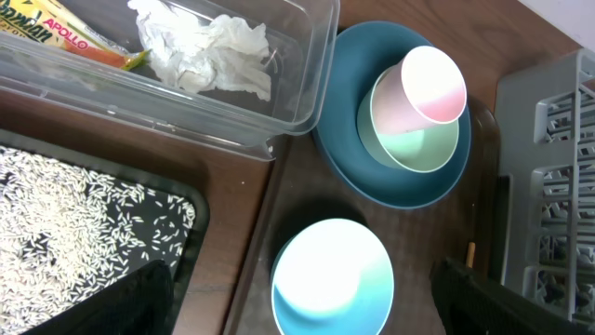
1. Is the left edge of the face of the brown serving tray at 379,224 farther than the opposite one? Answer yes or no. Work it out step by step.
Normal (right, down, forward): (0.36, -0.14, -0.92)
Result: No
